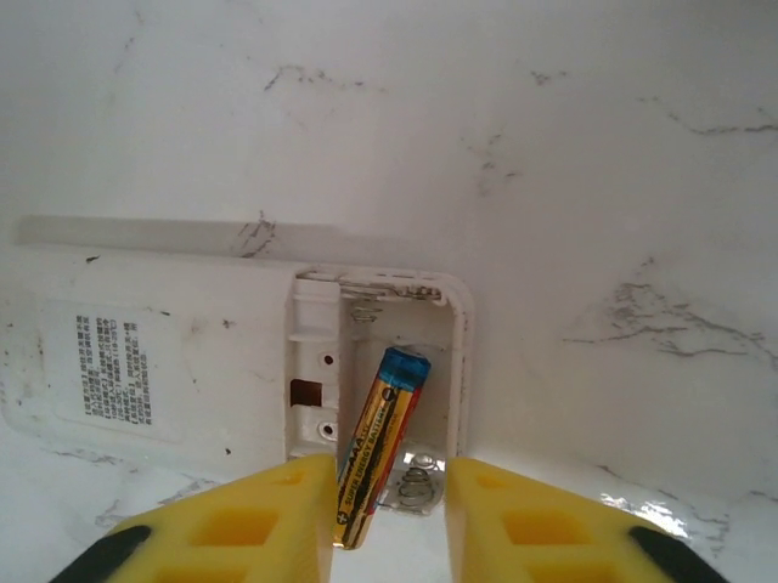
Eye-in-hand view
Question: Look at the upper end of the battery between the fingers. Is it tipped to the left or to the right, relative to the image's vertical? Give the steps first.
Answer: Ends: upper 406,349; lower 341,547
Result: To the right.

